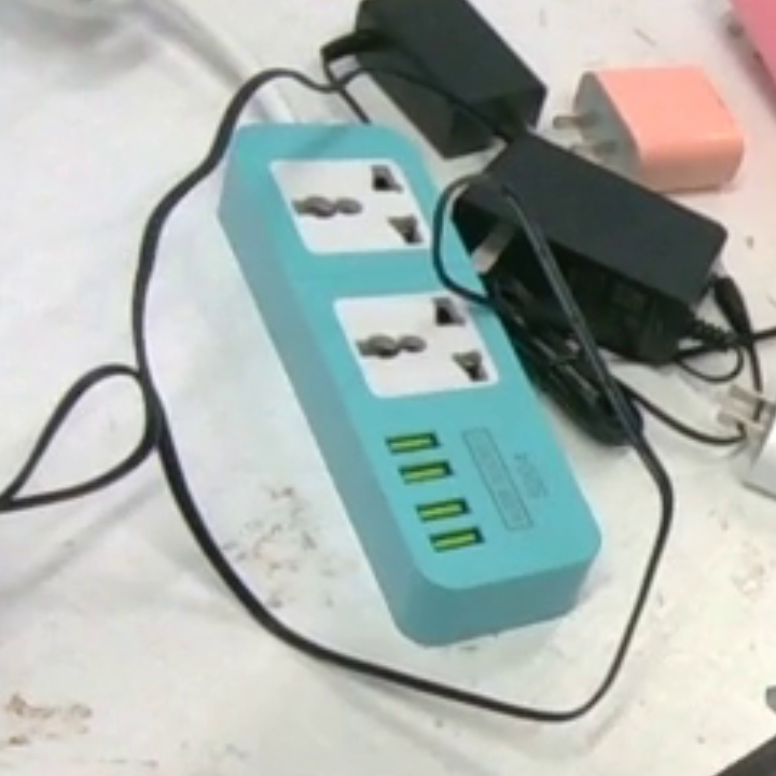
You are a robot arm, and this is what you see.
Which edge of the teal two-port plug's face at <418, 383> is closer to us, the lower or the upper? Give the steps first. Normal (right, down, forward): [0.15, -0.59, -0.80]
Result: Lower
